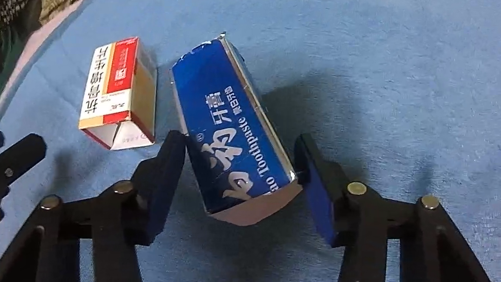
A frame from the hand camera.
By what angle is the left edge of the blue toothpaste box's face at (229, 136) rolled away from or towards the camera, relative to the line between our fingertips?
Away by 18°
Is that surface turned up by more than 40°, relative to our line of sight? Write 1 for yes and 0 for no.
0
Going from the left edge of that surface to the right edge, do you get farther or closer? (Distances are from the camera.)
Closer
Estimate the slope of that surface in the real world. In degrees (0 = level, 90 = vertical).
3°
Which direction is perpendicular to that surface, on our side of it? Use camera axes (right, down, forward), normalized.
[-0.26, -0.35, -0.90]
